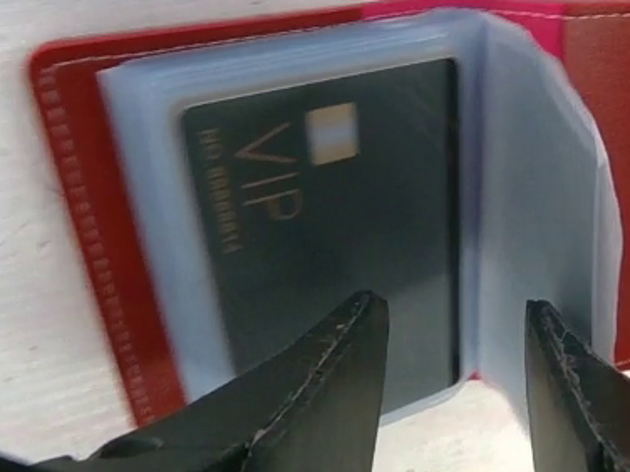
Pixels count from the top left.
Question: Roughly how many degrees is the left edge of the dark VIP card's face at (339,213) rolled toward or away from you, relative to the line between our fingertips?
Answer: 29° toward

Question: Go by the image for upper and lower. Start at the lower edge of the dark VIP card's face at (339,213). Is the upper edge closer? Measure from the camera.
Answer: yes

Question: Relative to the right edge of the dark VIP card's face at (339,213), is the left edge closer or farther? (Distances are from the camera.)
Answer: closer

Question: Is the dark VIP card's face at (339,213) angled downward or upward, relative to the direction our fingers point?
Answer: up

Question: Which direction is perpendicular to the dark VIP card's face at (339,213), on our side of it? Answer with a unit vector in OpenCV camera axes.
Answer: x=0.31, y=0.48, z=-0.82

